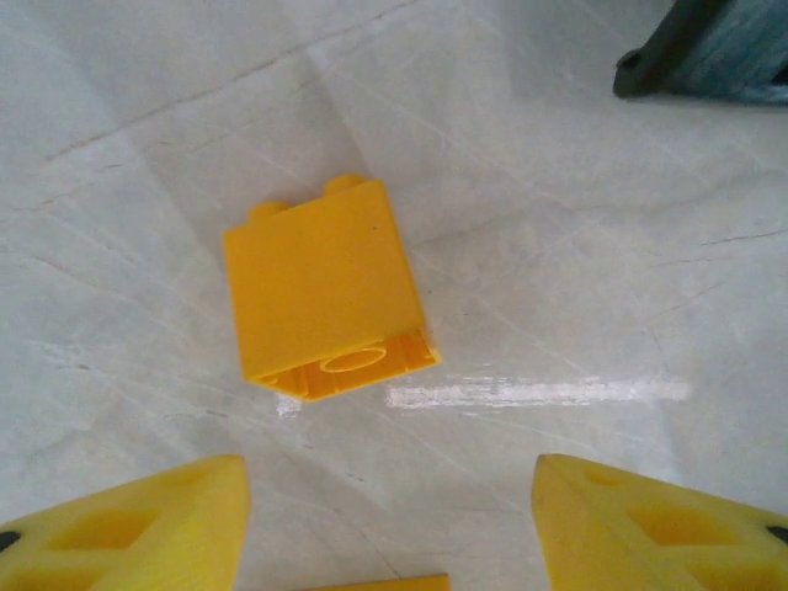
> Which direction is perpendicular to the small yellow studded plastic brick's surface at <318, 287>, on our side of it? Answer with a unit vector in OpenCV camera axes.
x=-0.15, y=-0.25, z=-0.96
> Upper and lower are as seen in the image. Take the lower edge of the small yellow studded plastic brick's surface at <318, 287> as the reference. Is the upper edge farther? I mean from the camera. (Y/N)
Y
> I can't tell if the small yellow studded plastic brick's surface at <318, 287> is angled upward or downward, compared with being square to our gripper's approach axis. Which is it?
up
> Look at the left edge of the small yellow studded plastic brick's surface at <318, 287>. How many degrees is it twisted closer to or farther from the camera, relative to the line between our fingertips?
farther by 9°
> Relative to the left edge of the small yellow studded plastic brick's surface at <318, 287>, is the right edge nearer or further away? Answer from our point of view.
nearer
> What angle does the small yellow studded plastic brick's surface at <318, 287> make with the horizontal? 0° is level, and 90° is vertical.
38°
